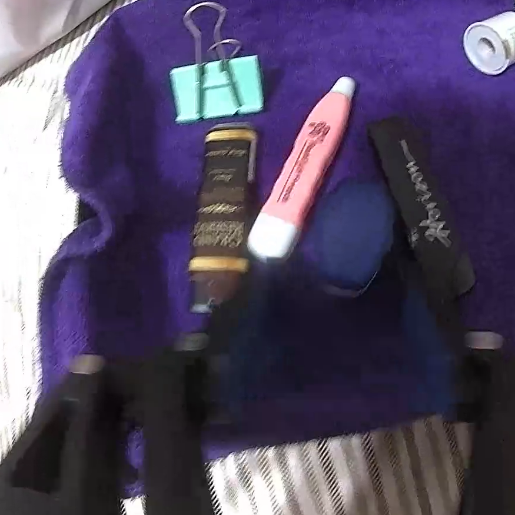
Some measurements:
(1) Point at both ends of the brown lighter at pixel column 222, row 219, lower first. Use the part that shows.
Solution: column 213, row 314 and column 237, row 124
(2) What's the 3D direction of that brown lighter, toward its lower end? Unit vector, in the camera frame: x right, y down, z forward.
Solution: [-0.08, 0.96, -0.25]
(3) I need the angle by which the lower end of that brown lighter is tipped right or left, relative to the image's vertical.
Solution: Left by 7°.
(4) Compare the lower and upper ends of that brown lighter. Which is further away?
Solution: Upper.
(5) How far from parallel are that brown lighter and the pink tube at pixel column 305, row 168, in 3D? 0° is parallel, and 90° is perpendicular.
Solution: 20°.
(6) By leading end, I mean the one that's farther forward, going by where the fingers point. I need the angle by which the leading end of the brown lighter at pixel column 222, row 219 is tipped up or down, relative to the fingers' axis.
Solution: Up by 47°.
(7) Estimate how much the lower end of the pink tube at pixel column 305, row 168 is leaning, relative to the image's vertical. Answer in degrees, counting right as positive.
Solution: -24
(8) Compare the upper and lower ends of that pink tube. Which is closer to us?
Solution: Lower.
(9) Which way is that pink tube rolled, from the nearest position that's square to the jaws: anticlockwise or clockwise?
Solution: Clockwise.
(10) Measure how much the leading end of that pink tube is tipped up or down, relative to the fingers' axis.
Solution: Up by 47°.
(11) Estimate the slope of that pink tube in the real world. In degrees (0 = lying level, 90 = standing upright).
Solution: 2°.
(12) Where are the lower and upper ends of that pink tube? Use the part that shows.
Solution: column 264, row 260 and column 348, row 76
